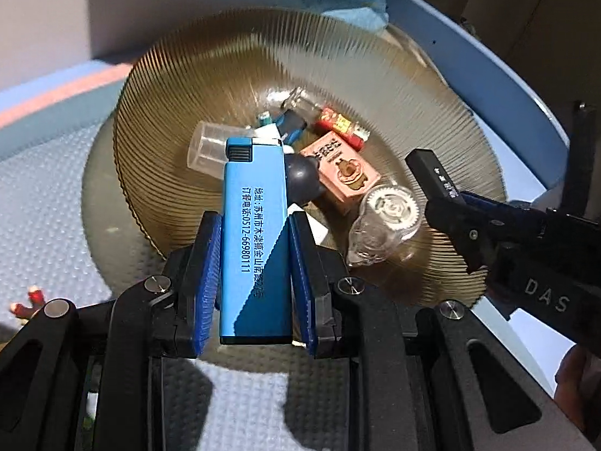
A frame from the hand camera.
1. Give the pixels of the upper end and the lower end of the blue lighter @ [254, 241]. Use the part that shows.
[252, 137] and [255, 344]
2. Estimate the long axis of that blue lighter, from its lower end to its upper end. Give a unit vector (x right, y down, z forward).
[-0.09, -0.91, 0.41]
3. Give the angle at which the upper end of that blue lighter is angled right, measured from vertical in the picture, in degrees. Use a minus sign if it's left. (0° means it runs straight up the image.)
-1
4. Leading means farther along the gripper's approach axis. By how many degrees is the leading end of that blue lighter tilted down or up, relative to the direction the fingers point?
35° up.
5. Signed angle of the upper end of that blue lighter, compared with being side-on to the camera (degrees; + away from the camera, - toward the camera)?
24
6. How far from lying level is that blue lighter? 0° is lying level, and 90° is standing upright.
0°.
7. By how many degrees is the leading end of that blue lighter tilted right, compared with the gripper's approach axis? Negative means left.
0
